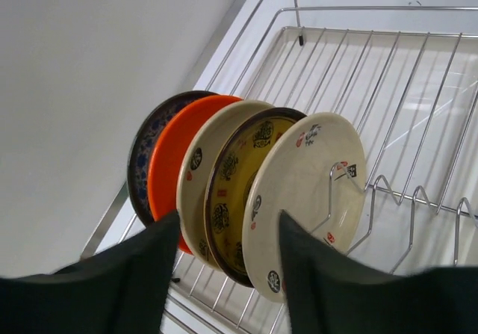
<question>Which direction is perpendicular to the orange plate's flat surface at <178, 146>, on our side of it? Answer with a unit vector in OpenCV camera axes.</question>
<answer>(0.56, 0.03, -0.83)</answer>
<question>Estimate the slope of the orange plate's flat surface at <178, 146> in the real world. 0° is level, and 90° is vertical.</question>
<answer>63°</answer>
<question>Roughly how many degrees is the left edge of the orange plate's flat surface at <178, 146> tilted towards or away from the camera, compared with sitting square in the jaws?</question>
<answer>34° towards the camera</answer>
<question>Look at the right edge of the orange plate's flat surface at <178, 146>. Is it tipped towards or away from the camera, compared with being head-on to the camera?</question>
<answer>Away from the camera</answer>
